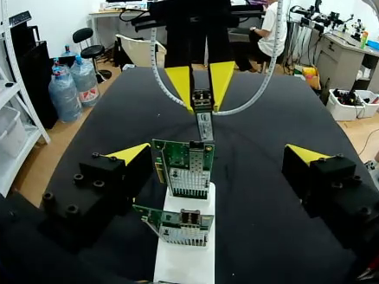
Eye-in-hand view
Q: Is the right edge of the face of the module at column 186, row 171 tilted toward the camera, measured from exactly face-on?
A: yep
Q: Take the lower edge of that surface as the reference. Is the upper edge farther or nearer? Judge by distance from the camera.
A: nearer
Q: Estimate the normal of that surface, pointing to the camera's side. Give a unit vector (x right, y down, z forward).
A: (-0.14, 0.70, -0.70)
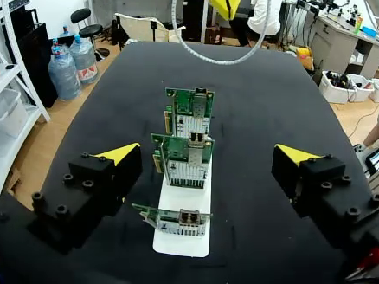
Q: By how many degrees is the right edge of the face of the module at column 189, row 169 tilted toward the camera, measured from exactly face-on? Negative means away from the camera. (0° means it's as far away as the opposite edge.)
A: 8
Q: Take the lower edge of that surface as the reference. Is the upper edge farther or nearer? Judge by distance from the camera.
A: nearer
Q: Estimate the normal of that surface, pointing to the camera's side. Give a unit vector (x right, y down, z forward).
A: (-0.07, 0.78, -0.62)
